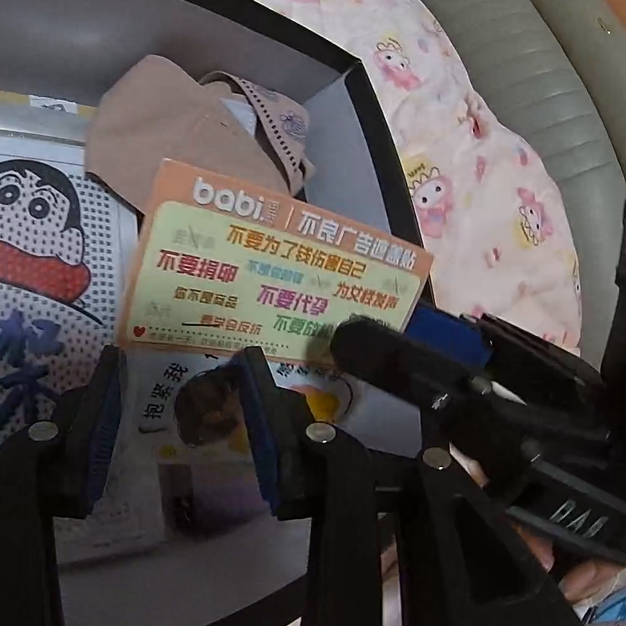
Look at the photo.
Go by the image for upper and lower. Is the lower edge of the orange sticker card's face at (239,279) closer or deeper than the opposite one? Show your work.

Normal (right, down, forward): [0.50, 0.46, -0.74]
Result: Deeper

